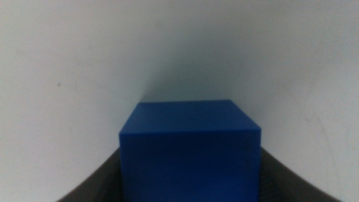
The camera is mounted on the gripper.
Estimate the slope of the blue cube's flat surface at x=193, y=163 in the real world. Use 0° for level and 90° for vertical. 6°.
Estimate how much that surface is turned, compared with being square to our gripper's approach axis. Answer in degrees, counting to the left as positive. -3
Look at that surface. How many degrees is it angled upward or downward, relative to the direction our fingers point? 14° upward.
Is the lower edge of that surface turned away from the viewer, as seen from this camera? Yes.
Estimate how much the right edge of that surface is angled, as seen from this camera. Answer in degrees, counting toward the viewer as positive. -6
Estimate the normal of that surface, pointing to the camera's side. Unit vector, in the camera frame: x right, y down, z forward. x=0.04, y=0.13, z=-0.99
